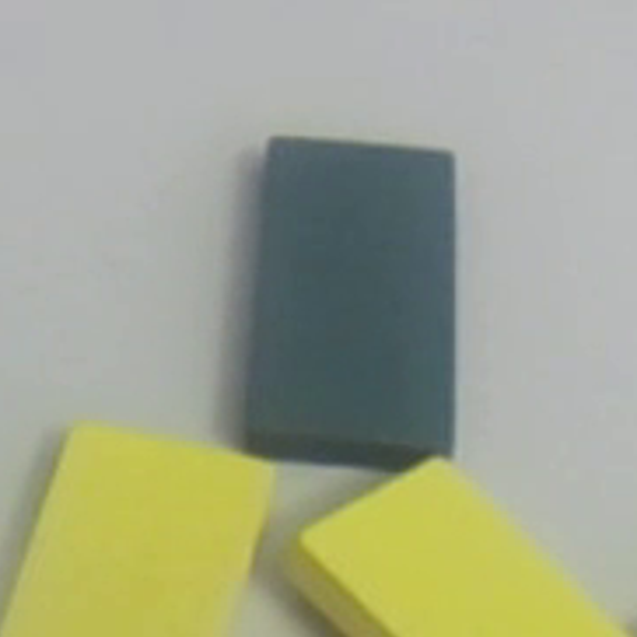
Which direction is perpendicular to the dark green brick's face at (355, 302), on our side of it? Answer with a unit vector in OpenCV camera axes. x=0.02, y=-0.59, z=-0.81
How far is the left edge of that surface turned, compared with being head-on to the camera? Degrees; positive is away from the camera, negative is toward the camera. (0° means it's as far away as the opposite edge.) -3
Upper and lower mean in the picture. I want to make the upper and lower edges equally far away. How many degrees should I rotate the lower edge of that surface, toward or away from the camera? Turn it 36° away from the camera.
